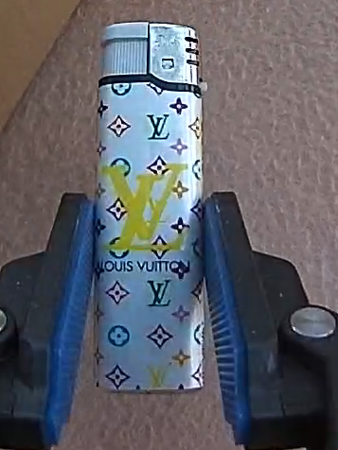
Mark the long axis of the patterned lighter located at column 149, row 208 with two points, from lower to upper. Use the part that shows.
column 144, row 392 and column 155, row 23
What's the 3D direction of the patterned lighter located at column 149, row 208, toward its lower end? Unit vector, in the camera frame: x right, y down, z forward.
(-0.02, 1.00, -0.03)
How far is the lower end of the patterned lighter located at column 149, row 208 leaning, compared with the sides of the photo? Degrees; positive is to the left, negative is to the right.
2
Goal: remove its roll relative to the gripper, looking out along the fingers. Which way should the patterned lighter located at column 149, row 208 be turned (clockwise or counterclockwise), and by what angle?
Turn it 2° CCW
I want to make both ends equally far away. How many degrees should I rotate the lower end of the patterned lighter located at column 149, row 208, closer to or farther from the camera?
Turn it 4° farther from the camera
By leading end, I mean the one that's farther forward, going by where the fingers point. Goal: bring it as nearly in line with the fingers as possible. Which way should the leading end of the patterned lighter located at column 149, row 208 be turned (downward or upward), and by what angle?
Turn it 57° down
